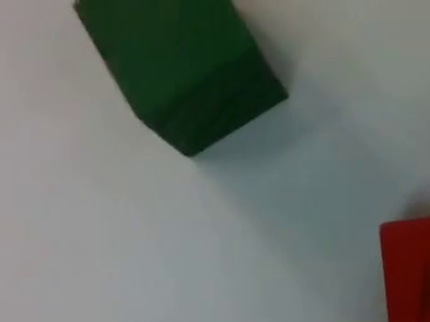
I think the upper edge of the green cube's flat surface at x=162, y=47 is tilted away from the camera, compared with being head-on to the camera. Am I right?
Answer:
yes
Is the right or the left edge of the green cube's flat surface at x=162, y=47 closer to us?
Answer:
the right edge
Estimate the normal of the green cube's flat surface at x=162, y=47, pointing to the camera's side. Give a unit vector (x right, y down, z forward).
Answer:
x=-0.31, y=-0.27, z=-0.91
